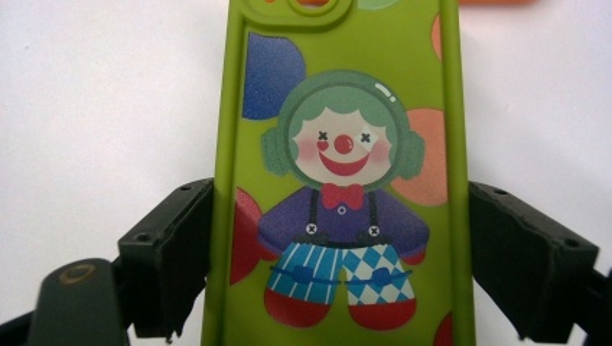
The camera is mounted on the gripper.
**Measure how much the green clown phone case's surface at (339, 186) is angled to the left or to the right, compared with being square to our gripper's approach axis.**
To the left by 1°

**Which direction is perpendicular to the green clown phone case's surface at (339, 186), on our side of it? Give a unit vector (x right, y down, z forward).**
x=-0.01, y=-0.18, z=-0.98

